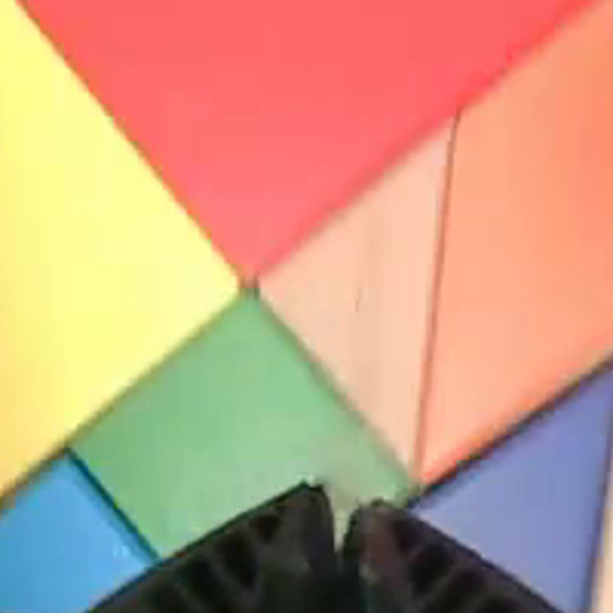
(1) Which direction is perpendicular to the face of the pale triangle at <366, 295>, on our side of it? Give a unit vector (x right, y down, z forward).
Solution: [-0.29, 0.18, -0.94]
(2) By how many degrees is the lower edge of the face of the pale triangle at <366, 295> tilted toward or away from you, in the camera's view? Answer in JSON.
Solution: {"direction": "away", "degrees": 10}
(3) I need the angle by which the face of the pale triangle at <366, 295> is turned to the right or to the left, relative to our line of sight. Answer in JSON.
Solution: {"direction": "left", "degrees": 15}
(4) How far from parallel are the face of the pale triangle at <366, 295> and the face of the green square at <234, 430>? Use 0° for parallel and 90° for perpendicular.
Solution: 1 deg
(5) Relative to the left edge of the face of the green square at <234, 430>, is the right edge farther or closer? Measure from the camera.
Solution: closer
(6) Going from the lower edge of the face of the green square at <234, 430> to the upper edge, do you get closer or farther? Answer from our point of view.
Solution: closer
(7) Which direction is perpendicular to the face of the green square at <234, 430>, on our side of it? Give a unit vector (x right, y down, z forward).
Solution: [-0.30, 0.18, -0.94]
